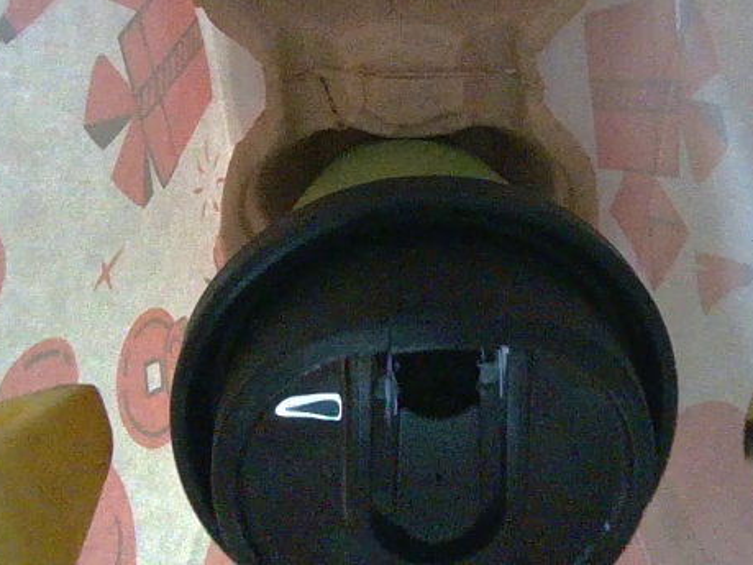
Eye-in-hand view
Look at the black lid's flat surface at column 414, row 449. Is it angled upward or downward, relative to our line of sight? downward
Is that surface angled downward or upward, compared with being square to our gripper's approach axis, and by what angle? upward by 5 degrees
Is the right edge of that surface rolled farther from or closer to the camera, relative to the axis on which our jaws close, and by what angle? farther from the camera by 2 degrees
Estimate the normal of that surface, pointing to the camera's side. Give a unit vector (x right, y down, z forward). (-0.02, 0.52, -0.85)
